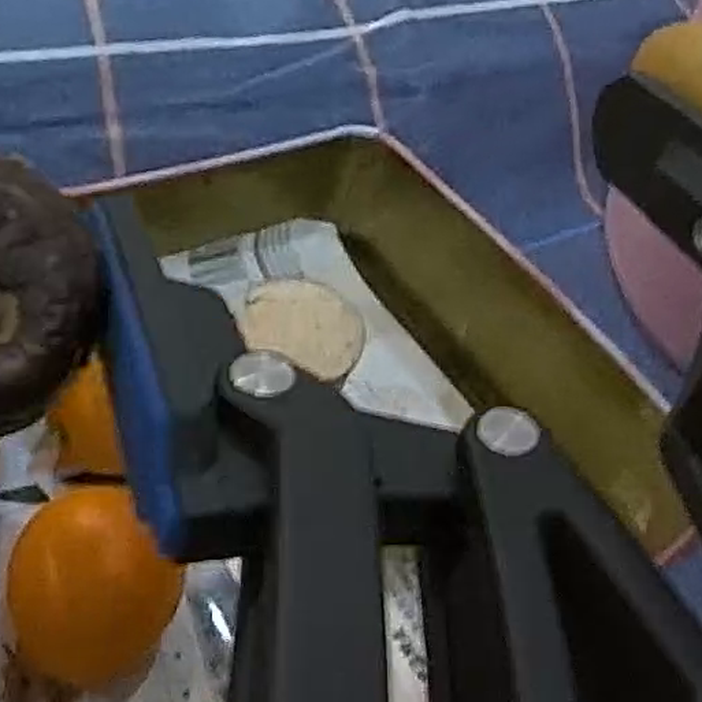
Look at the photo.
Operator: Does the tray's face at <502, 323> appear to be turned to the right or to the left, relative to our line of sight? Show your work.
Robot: Normal (right, down, forward): (-0.82, 0.37, -0.43)
Result: Left
